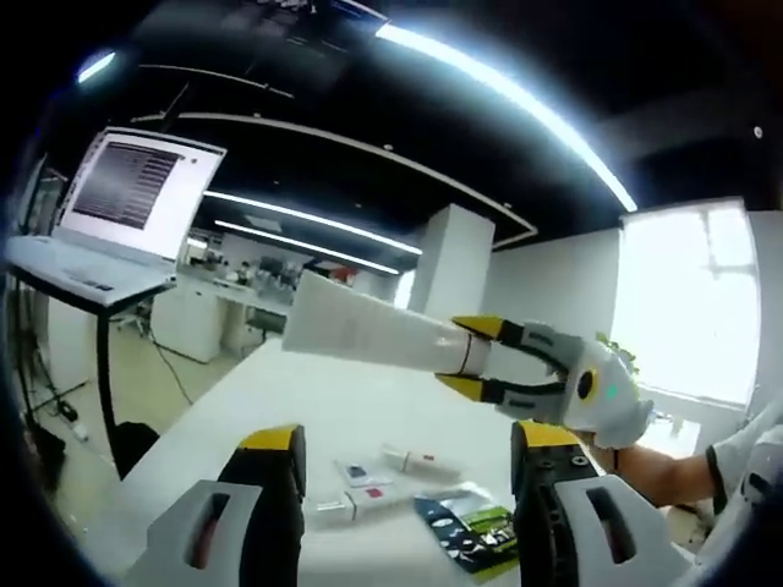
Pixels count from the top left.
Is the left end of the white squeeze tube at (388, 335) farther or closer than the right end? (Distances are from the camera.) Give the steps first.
Ends: left (290, 308); right (487, 358)
Axis, right to left (right, down, forward): [-0.88, -0.29, -0.37]
Result: closer
